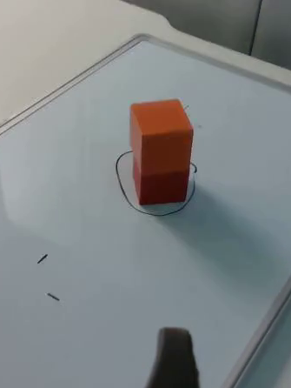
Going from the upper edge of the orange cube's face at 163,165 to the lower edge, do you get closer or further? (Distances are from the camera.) Further.
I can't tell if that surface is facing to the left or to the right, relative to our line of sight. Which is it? Right.
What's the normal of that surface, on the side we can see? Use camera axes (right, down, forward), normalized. (0.19, 0.73, -0.66)
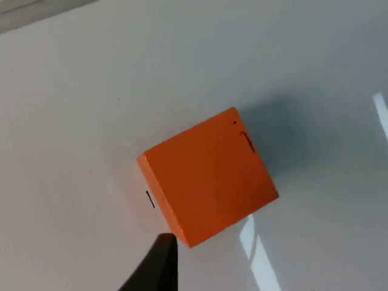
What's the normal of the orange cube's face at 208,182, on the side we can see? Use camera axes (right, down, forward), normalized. (0.15, -0.14, -0.98)
